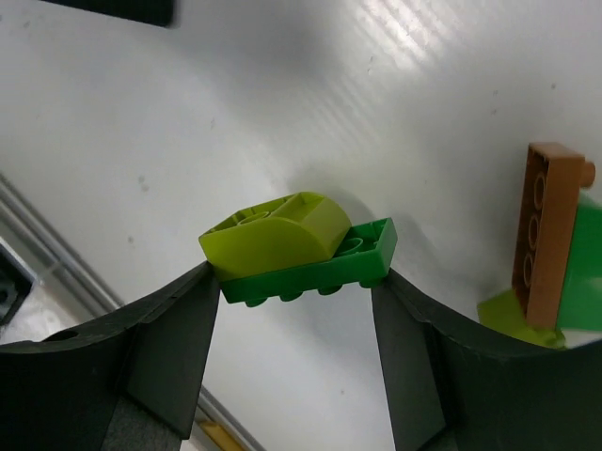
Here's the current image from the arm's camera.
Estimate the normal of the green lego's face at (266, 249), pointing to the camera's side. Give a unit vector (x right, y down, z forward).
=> (-0.32, 0.33, -0.89)
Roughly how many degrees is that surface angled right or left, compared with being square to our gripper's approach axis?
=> 19° left
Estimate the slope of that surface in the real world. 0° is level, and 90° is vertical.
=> 1°
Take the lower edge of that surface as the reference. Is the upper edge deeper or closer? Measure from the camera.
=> Closer
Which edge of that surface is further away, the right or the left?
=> The left edge
